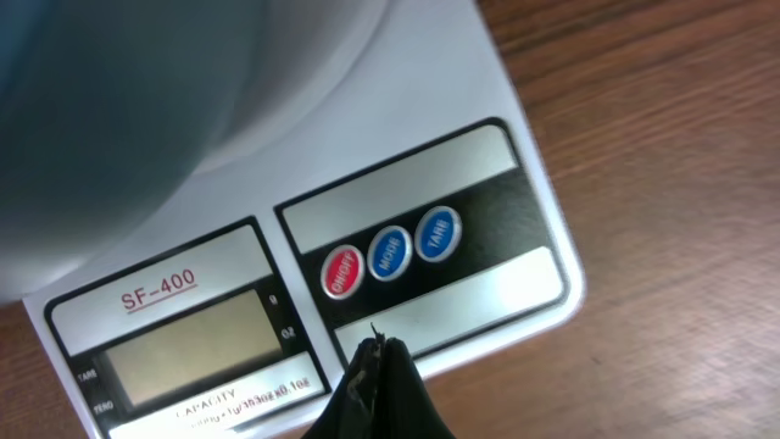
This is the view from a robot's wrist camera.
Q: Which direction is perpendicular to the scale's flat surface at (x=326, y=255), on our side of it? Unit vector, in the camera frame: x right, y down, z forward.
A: (-0.02, 0.07, -1.00)
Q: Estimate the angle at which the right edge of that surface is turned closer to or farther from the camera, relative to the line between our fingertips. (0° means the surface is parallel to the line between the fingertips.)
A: 1 deg closer to the camera
